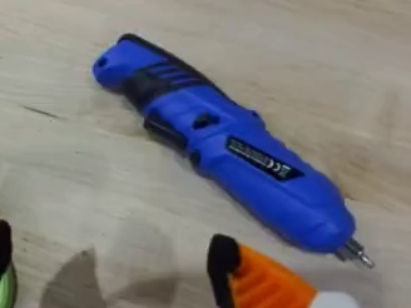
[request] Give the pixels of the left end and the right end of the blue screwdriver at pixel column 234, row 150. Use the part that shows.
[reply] column 108, row 44 and column 372, row 267
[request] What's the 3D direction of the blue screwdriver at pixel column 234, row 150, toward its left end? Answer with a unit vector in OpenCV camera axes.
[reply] [-0.74, -0.65, 0.17]
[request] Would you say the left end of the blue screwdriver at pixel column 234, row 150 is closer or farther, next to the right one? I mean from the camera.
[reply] Farther.
